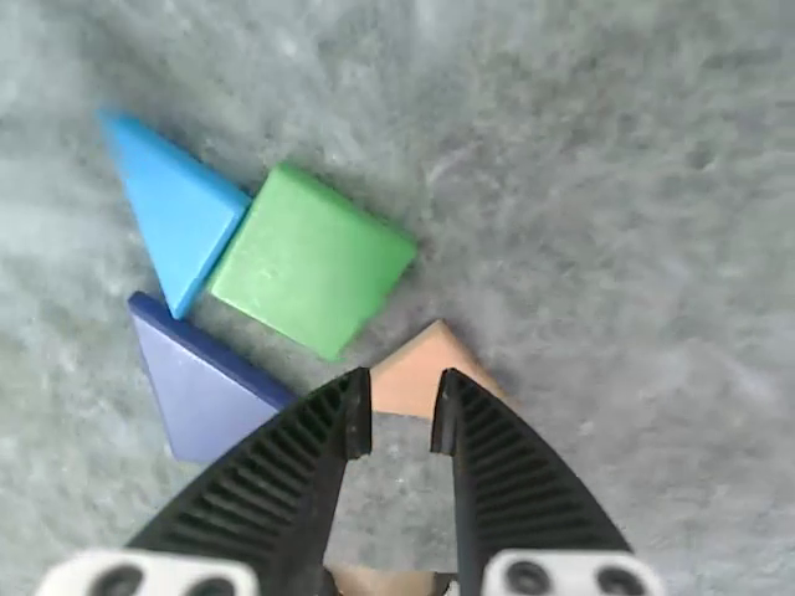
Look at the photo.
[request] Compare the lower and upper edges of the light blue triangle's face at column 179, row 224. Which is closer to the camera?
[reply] Upper
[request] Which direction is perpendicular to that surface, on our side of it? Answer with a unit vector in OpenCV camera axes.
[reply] (-0.05, 0.36, -0.93)
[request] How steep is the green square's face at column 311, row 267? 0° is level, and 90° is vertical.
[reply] 1 degree
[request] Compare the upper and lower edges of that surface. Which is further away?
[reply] Lower
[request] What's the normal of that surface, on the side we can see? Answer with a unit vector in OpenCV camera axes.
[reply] (-0.03, 0.40, -0.92)
